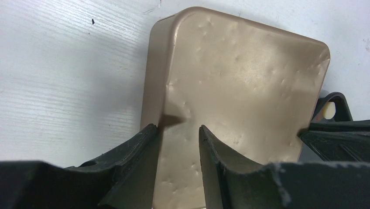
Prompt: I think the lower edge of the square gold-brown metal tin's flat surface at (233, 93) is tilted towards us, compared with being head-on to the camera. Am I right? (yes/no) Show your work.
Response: Normal (right, down, forward): [0.38, 0.24, -0.89]
Result: No

